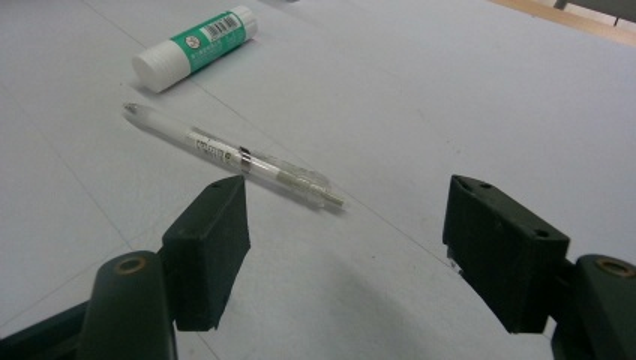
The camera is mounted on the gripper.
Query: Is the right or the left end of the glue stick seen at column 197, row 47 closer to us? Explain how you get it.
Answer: Ends: left column 138, row 77; right column 255, row 18
Axis, right to left (right, down, forward): (-0.57, 0.61, -0.55)
Result: Left
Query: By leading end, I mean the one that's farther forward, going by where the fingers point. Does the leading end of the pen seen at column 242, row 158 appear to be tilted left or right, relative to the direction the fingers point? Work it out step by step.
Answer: Ends: left column 121, row 110; right column 345, row 199
Axis, right to left (right, down, forward): (-0.90, -0.35, 0.25)
Fingers: (-0.01, -0.31, 0.95)
Result: Left
